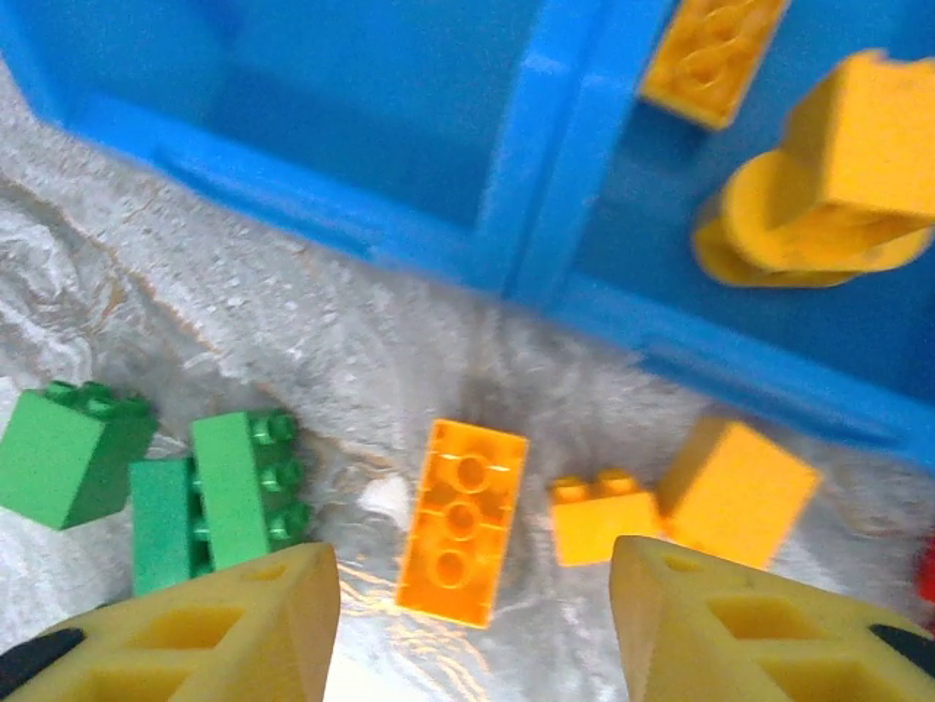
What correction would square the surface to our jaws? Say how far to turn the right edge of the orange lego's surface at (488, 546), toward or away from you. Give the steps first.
Normal (right, down, forward): x=-0.15, y=-0.12, z=-0.98
Line between the fingertips: x=1.00, y=-0.02, z=-0.01
Result: Turn it away from me by 8 degrees
